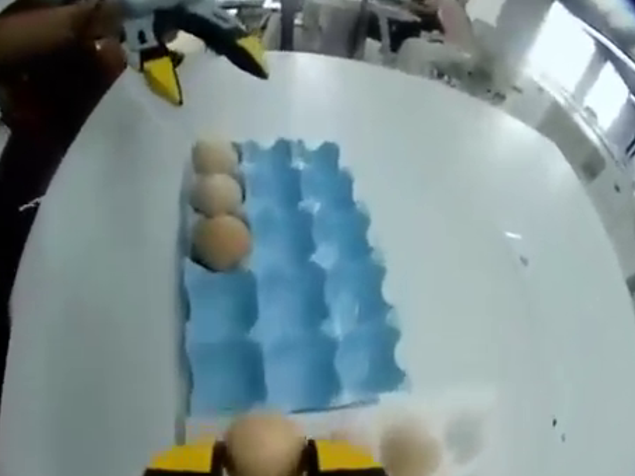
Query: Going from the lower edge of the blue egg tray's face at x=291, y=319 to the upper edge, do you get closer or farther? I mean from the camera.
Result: farther
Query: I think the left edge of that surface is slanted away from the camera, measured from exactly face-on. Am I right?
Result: no
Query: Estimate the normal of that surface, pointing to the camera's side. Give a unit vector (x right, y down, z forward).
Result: (0.24, -0.57, -0.79)
